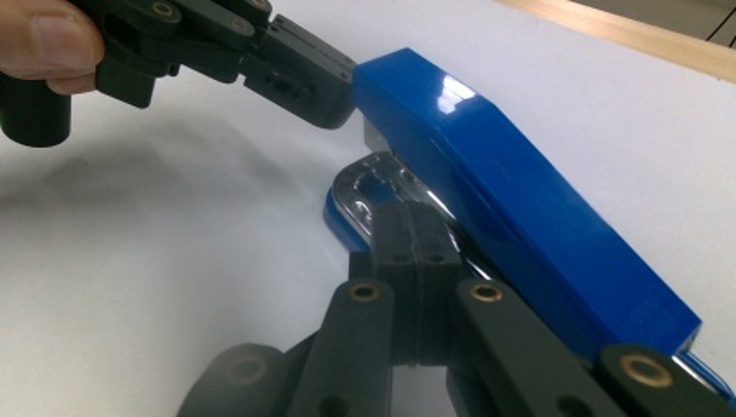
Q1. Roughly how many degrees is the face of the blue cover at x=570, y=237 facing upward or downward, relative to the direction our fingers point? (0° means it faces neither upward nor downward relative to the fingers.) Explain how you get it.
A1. Normal (right, down, forward): [0.06, -0.42, -0.91]
Fingers: [-0.01, -0.31, 0.95]
Result: upward by 43°

